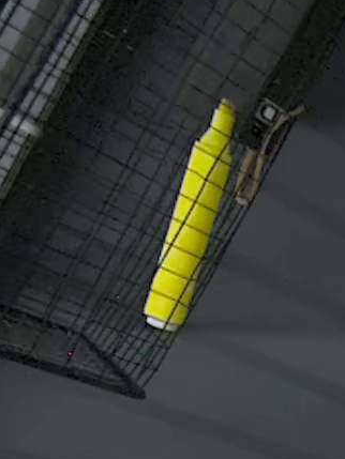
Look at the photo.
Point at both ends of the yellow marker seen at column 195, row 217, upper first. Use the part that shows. column 230, row 101 and column 161, row 331
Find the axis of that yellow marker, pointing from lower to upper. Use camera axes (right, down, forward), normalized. (0.32, -0.95, -0.05)
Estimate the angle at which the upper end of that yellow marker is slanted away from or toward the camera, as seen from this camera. Toward by 2 degrees.
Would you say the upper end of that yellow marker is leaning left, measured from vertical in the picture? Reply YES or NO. NO
